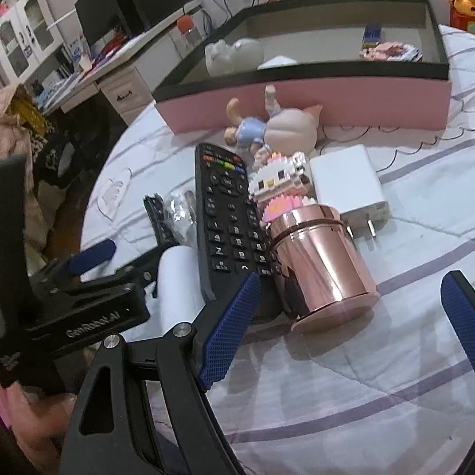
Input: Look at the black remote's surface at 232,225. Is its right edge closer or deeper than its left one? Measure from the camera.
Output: deeper
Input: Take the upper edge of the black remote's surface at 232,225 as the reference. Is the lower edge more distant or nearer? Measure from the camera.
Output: nearer
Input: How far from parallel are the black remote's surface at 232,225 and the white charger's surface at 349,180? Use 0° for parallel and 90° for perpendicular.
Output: 49°
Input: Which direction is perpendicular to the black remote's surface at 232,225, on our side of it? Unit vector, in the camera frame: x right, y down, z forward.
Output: [0.31, -0.66, -0.68]
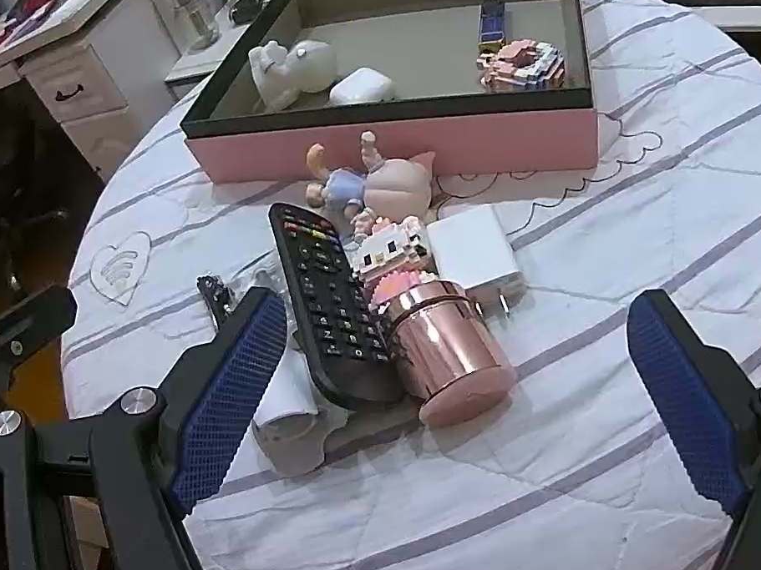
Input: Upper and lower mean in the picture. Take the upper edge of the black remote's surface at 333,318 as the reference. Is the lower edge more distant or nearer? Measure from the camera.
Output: nearer
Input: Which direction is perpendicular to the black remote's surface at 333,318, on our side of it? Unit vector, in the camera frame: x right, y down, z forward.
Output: [0.43, -0.76, -0.49]
